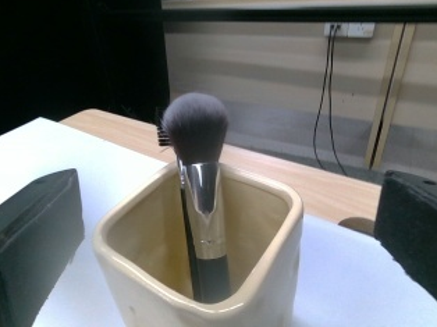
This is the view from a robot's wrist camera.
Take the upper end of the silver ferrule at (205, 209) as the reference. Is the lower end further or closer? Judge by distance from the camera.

further

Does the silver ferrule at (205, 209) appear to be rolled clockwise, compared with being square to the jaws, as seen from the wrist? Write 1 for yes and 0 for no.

0

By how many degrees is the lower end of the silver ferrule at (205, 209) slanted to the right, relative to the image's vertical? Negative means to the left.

8

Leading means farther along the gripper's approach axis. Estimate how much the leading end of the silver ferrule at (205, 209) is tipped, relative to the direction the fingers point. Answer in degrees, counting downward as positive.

-75

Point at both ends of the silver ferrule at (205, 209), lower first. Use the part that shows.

(211, 257) and (198, 163)

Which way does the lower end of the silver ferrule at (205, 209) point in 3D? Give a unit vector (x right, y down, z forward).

[0.13, 0.99, 0.08]

